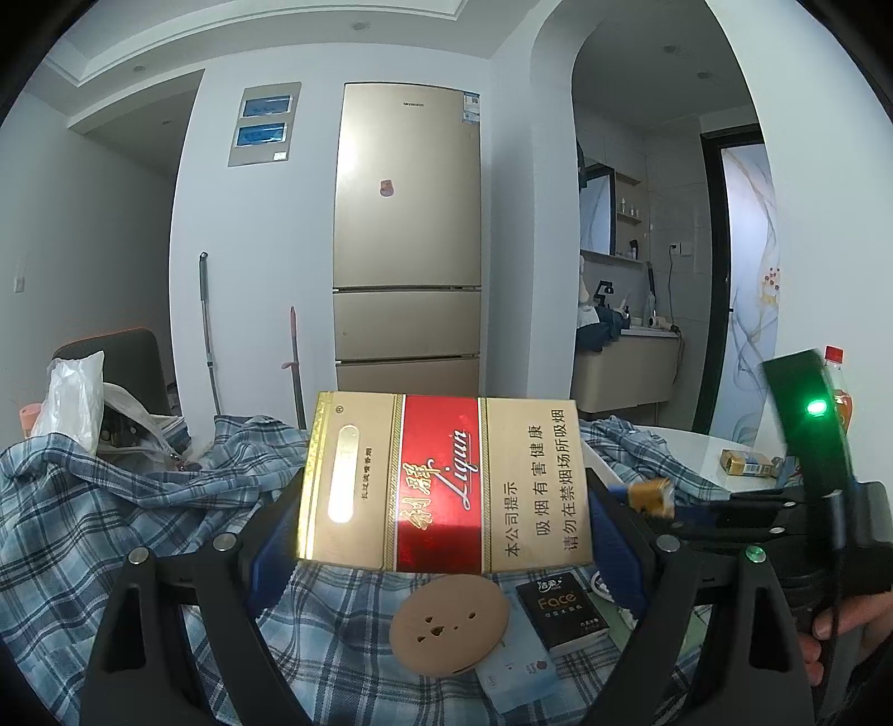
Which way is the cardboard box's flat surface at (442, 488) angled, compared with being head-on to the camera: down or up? Up.
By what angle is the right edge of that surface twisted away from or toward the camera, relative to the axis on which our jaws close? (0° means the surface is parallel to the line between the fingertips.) Away from the camera by 3°.
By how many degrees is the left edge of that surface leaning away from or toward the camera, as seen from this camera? Toward the camera by 3°.
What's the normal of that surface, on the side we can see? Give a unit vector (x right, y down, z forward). [0.06, -0.53, -0.84]
